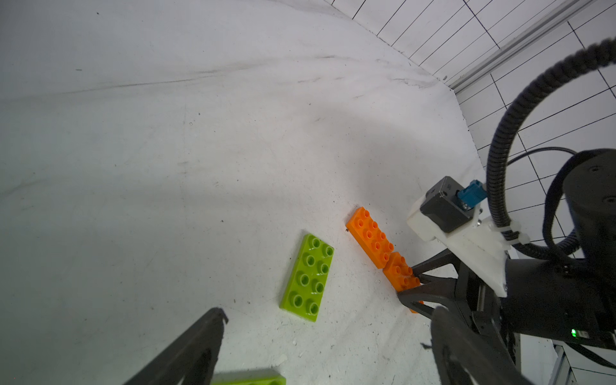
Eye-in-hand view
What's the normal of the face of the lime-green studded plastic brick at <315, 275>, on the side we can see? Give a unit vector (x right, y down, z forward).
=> (0.52, -0.36, -0.77)
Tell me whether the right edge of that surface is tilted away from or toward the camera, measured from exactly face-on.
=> Away.
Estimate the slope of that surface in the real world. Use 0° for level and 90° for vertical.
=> 1°.
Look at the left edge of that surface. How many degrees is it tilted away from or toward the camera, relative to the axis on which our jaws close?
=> Toward by 34°.
